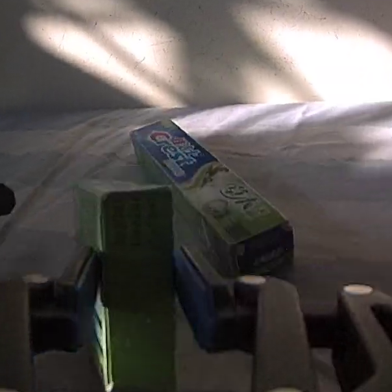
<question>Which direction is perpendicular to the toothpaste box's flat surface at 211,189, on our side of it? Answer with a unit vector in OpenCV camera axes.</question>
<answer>[-0.21, -0.82, -0.53]</answer>
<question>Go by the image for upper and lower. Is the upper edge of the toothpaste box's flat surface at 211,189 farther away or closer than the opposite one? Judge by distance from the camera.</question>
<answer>farther away</answer>
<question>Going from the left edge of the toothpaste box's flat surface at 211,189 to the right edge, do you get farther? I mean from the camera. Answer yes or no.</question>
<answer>no</answer>
